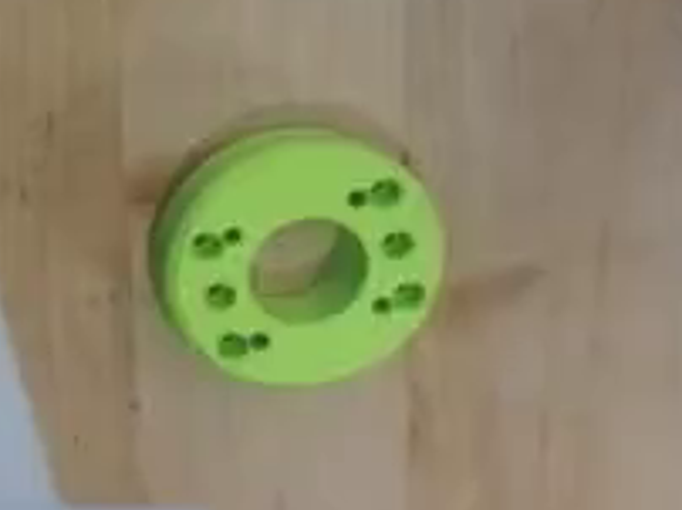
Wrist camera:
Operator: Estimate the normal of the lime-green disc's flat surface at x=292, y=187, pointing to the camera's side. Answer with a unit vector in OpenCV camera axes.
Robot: x=0.43, y=0.40, z=-0.81
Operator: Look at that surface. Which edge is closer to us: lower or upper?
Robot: Upper
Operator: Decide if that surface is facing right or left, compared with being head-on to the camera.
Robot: Right
